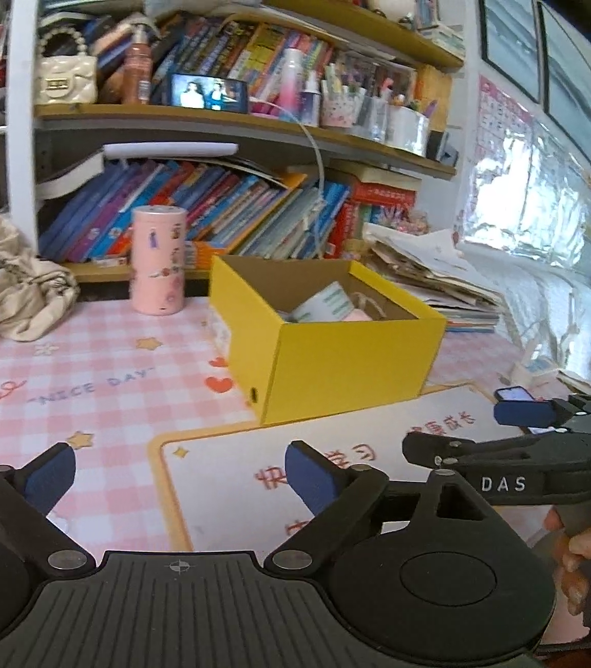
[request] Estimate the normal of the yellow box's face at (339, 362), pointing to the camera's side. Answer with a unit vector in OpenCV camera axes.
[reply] (0.45, 0.47, -0.76)
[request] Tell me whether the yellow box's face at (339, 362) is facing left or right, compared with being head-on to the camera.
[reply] Right.
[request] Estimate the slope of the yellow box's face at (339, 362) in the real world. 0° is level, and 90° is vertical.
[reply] 90°.
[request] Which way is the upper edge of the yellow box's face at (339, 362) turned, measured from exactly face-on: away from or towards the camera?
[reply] Towards the camera.
